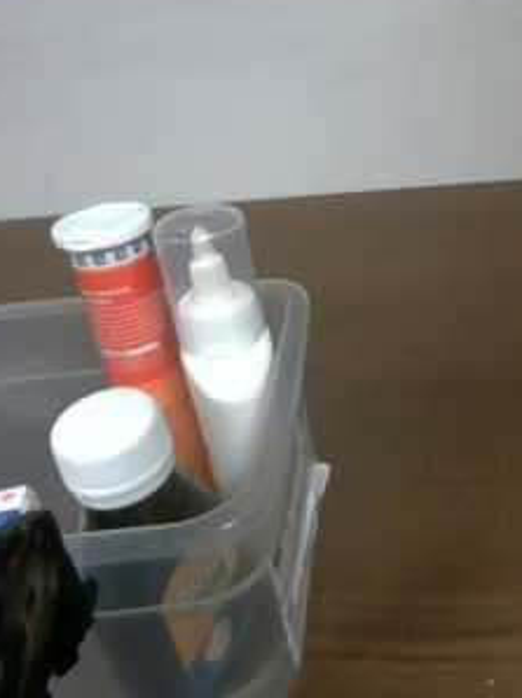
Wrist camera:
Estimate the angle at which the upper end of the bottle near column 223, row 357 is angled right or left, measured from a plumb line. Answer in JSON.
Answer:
{"direction": "right", "degrees": 8}
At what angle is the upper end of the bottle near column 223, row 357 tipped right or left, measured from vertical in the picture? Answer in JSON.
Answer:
{"direction": "left", "degrees": 8}
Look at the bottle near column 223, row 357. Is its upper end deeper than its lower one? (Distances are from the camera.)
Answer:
No
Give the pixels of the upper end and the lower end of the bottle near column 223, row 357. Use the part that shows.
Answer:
column 205, row 227 and column 242, row 490
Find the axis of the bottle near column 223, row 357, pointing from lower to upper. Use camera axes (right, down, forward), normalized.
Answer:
x=-0.14, y=-0.97, z=-0.19
